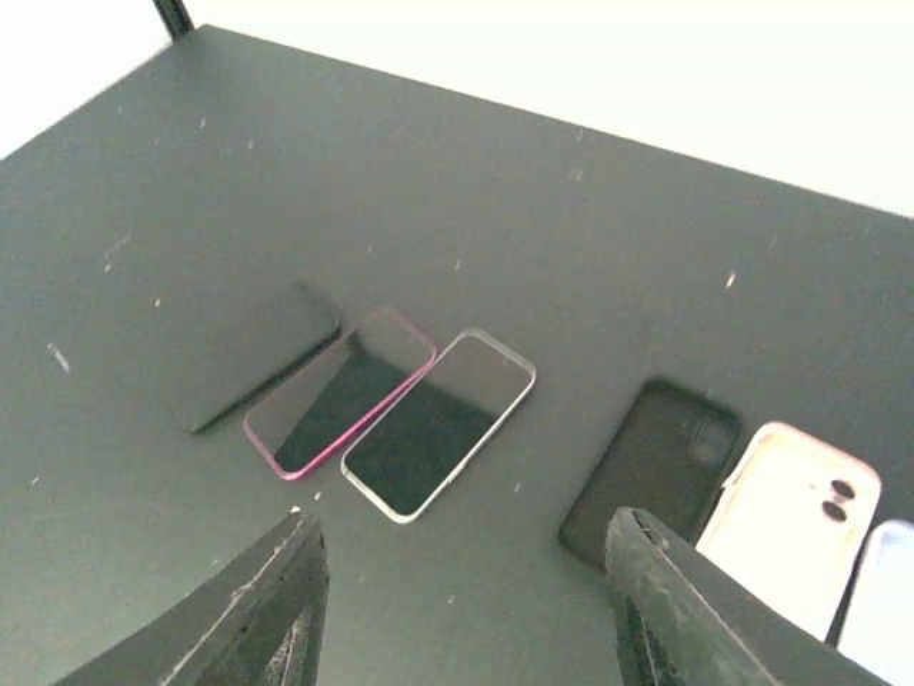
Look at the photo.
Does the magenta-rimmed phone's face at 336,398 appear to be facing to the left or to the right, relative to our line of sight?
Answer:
to the left
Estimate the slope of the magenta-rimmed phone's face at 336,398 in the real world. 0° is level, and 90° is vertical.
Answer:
1°
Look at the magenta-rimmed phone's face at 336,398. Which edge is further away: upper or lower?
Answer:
the upper edge
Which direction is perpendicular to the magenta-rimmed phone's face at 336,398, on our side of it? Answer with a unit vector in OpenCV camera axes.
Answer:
(-0.12, -0.55, -0.83)
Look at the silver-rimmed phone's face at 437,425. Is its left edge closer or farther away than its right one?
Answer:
farther away
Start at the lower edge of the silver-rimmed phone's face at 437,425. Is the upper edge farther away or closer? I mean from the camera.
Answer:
farther away
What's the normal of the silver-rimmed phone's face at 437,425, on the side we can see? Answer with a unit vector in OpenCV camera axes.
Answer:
(-0.10, -0.54, -0.84)
